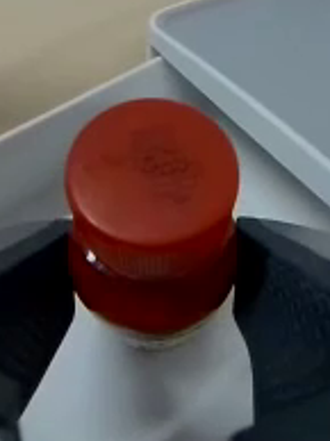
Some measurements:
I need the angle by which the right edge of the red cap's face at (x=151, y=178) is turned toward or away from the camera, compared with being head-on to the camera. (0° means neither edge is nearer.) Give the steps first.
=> Normal (right, down, forward): (0.06, -0.19, -0.98)
Result: Away by 2°.
